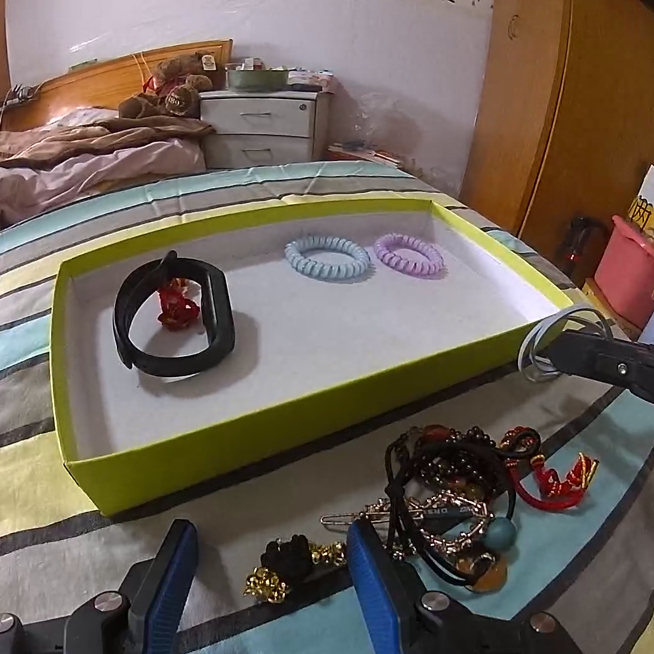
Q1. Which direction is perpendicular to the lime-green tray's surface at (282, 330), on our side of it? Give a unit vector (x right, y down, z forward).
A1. [0.13, -0.77, -0.62]

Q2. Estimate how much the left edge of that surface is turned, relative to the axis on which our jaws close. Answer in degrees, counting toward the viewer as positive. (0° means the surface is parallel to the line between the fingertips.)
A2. 1

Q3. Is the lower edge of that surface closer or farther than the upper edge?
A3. closer

